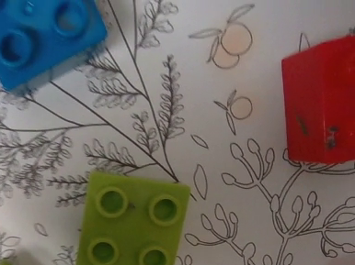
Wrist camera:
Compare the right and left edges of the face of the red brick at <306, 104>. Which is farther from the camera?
the left edge
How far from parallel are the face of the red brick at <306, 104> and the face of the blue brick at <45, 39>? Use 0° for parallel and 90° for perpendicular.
88°
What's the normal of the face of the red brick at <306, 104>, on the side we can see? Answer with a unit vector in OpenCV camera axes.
x=-0.96, y=0.16, z=-0.24
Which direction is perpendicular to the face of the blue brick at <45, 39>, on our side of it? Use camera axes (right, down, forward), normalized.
x=0.21, y=0.01, z=-0.98
